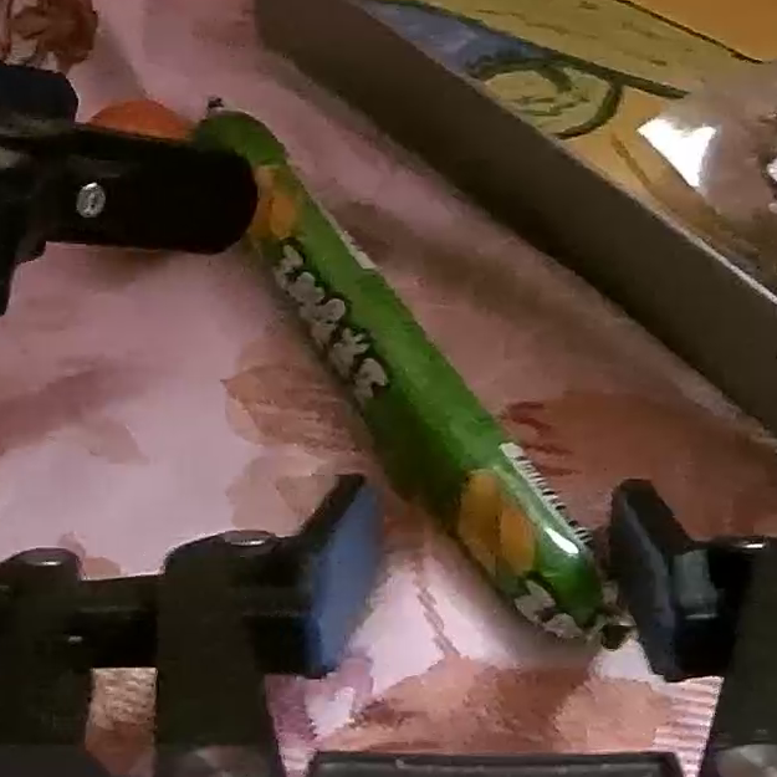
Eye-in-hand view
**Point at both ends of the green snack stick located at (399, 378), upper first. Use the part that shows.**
(214, 107) and (593, 642)

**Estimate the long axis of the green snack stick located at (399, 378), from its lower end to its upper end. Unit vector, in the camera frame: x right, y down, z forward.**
[-0.52, -0.75, 0.40]

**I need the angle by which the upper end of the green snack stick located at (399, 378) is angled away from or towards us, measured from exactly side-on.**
away by 27 degrees

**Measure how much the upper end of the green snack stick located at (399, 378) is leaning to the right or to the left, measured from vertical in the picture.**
left by 35 degrees

